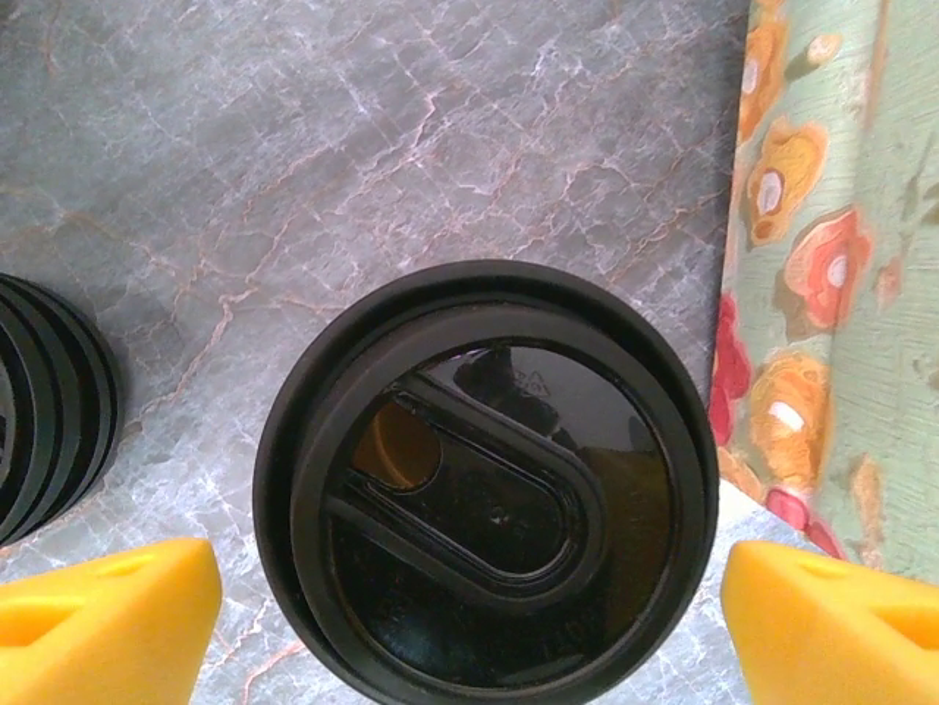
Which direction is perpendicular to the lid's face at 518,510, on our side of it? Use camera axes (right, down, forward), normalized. [0.07, 0.04, -1.00]
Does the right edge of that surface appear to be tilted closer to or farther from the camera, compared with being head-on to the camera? farther from the camera
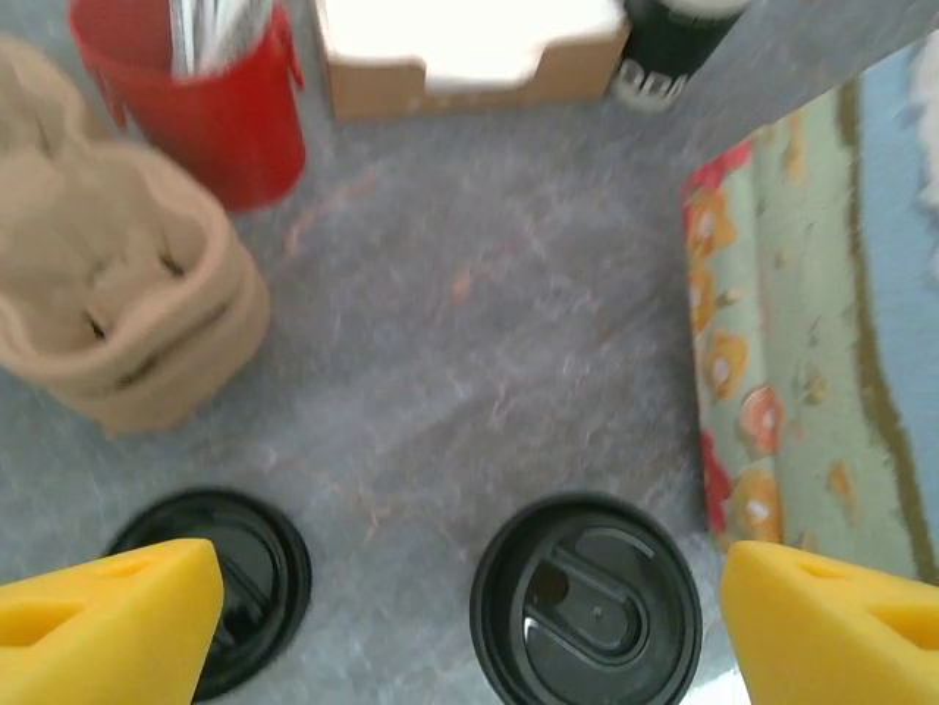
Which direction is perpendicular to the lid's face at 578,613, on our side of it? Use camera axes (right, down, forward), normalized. [0.08, -0.36, -0.93]
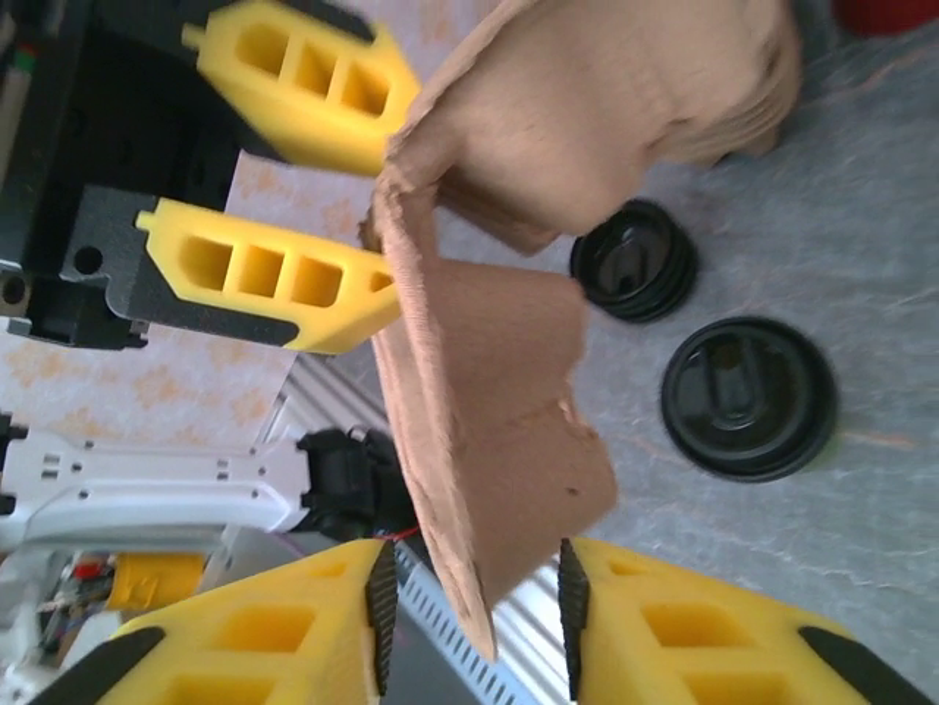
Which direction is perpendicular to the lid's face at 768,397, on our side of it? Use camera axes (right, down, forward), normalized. [-0.65, -0.28, -0.71]
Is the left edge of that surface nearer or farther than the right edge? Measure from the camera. farther
